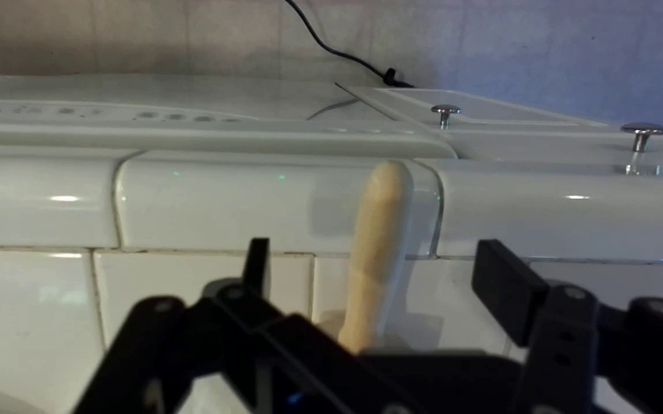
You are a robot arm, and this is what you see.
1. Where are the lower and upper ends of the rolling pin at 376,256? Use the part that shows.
360,354 and 393,160
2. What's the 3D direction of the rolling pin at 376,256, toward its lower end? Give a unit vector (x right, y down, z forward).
x=-0.12, y=0.95, z=0.29
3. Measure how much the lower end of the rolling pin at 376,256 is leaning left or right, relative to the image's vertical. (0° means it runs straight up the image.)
Left by 10 degrees.
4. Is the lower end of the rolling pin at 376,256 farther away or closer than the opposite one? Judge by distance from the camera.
Farther away.
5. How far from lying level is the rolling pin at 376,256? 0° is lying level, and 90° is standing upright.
1 degree.
